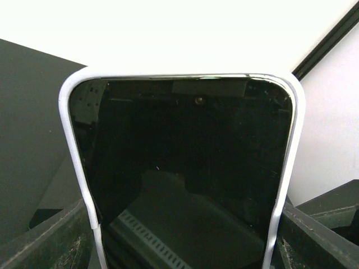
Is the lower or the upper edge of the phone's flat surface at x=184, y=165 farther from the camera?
lower
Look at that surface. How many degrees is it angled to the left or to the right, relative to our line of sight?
left by 6 degrees
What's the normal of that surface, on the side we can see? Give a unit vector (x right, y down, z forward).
[-0.11, 0.38, -0.92]
